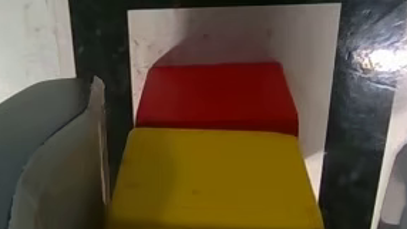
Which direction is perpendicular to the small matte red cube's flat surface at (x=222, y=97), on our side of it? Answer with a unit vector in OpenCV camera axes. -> x=-0.01, y=-0.91, z=-0.42
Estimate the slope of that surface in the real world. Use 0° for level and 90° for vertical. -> 90°
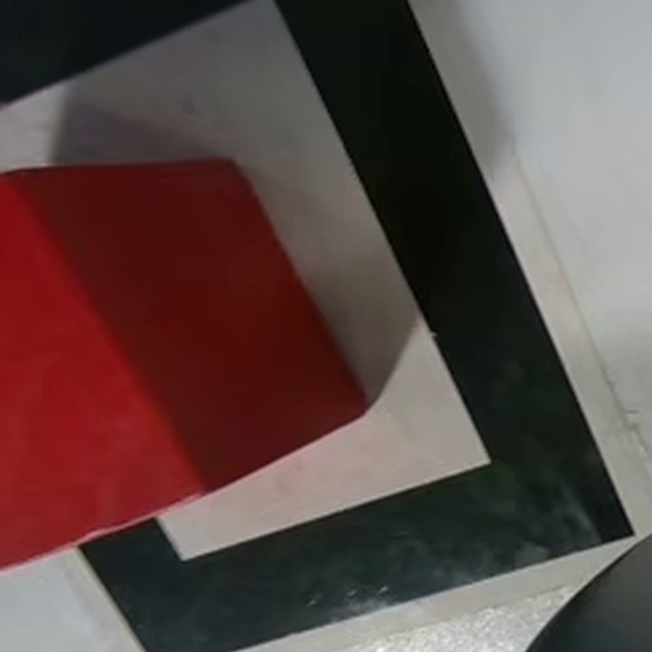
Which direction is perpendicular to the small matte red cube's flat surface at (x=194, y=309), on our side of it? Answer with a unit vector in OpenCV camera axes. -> x=0.76, y=-0.35, z=-0.54
